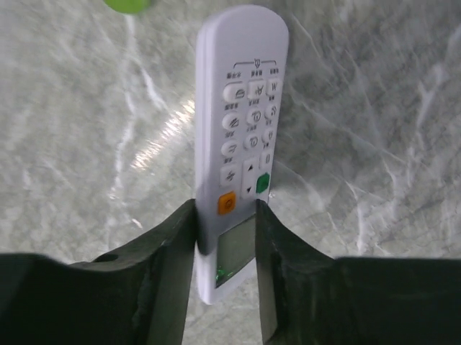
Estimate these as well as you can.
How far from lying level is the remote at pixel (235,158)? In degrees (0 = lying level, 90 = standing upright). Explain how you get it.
Ends: upper (250,4); lower (221,305)
Axis, lower to upper (right, down, forward): (0.08, -0.91, -0.41)
Up: (-0.22, 0.44, -0.87)
Result: 3 degrees

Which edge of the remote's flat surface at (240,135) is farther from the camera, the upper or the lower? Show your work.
Normal (right, down, forward): (0.67, 0.35, -0.66)
Result: the lower edge

